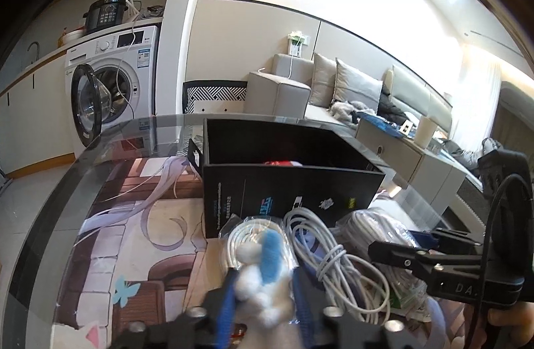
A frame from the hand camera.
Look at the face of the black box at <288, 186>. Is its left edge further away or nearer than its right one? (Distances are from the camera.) Nearer
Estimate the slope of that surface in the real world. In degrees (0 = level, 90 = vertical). 89 degrees
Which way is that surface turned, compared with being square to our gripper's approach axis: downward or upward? Downward
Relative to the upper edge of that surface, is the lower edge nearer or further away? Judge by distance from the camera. Further away
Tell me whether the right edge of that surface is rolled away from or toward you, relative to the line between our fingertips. Away from me
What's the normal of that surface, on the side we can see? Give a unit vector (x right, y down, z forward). x=0.27, y=0.51, z=-0.82
